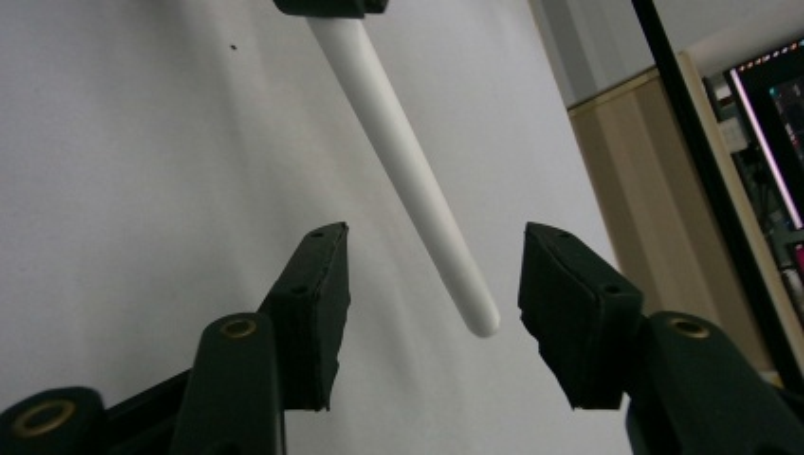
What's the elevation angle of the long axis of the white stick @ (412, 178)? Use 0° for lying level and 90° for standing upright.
7°

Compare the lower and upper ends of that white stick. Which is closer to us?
Upper

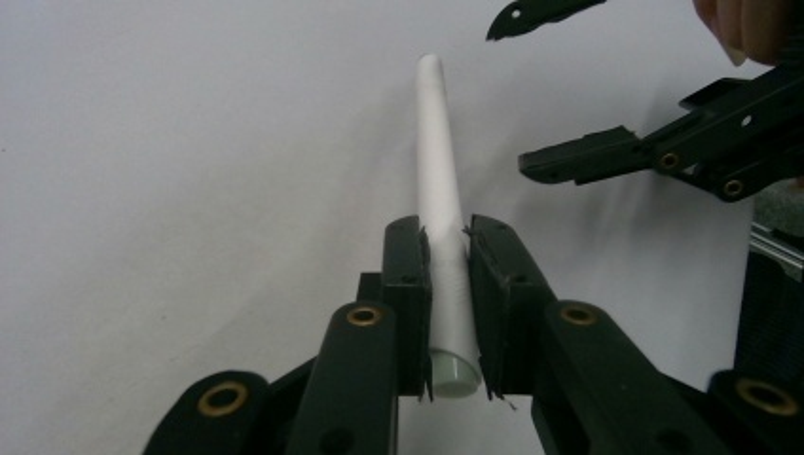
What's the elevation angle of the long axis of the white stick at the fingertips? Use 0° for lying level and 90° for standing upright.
5°

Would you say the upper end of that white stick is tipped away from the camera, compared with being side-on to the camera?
Yes

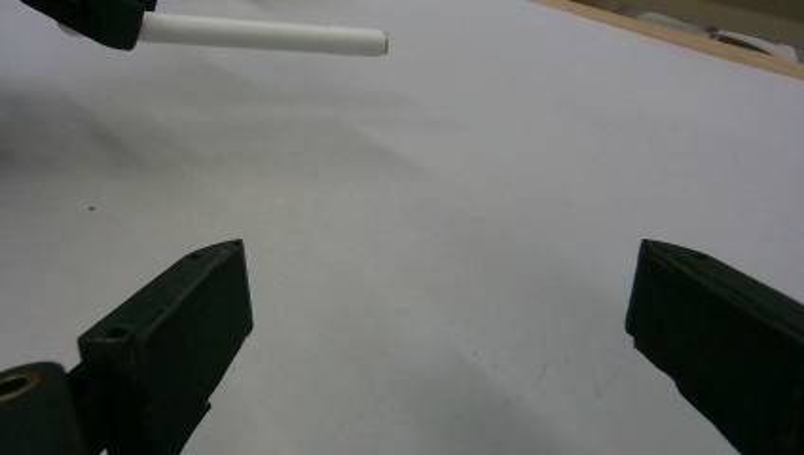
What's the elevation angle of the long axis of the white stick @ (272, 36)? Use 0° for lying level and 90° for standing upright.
4°

